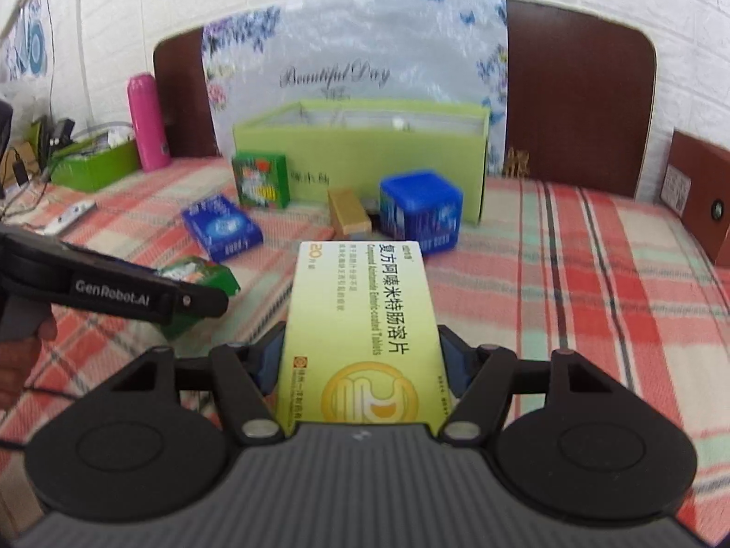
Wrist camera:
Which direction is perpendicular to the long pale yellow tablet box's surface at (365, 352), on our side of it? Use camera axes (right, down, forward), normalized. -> (-0.01, -0.66, -0.75)
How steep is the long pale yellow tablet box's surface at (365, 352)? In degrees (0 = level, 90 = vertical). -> 9°.
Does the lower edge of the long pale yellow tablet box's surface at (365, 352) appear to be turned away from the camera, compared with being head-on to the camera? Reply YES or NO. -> NO
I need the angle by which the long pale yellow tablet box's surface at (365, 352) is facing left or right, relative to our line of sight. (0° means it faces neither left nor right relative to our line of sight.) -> 1° left.
